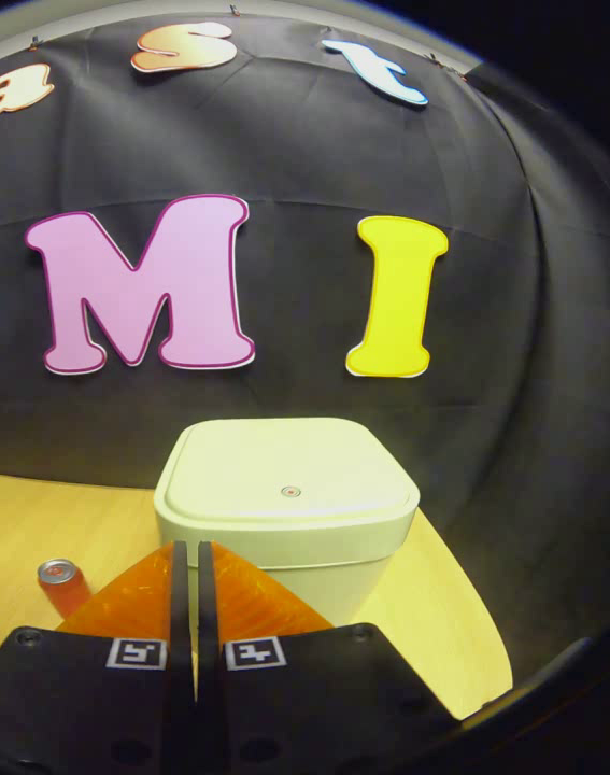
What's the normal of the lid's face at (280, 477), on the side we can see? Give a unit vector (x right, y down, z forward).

[0.03, -0.97, -0.25]

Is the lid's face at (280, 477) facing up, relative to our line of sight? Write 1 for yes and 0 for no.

1

